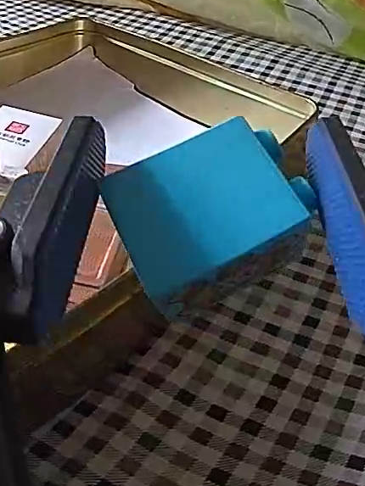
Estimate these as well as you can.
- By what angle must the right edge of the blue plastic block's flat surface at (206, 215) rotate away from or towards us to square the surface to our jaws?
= Turn it away from us by 2°
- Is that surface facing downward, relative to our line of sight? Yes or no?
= No
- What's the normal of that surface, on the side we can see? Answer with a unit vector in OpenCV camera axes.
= (-0.07, -0.33, -0.94)
